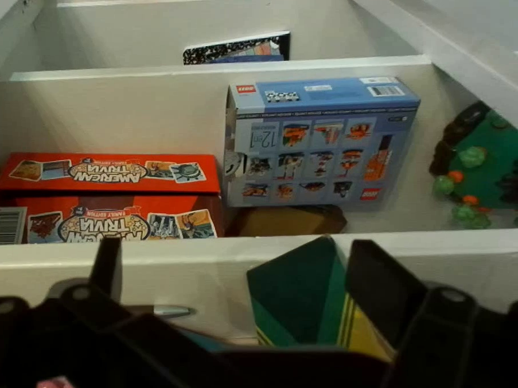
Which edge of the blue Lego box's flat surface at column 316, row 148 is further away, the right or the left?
Right
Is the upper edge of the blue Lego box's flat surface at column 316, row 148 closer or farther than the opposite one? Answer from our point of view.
Closer
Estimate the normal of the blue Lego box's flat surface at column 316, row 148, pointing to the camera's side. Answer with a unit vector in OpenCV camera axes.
(0.19, 0.62, -0.76)
